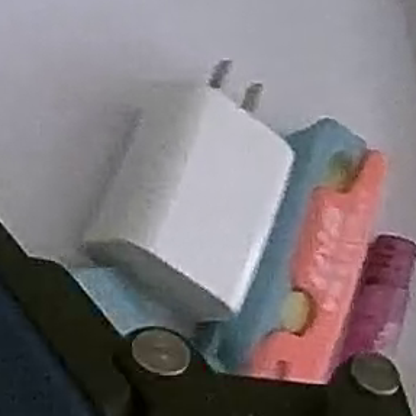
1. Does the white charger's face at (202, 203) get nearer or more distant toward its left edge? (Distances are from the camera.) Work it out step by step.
Normal (right, down, forward): (0.60, -0.10, -0.79)
Result: nearer
